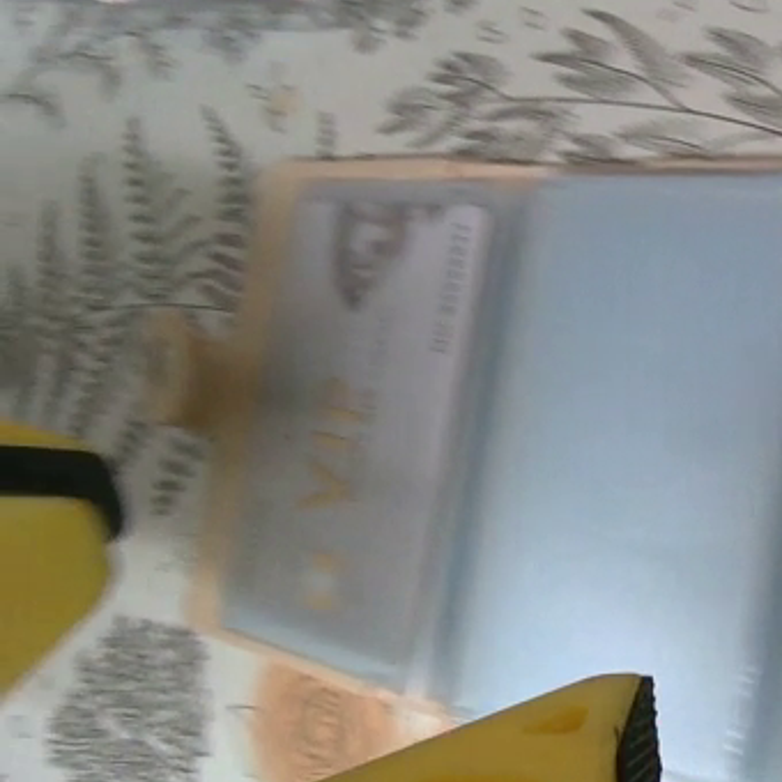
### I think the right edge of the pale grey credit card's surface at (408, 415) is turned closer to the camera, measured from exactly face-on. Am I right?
Yes

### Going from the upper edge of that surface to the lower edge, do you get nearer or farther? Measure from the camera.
Nearer

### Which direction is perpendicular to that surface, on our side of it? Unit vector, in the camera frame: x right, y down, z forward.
x=-0.70, y=-0.21, z=-0.68

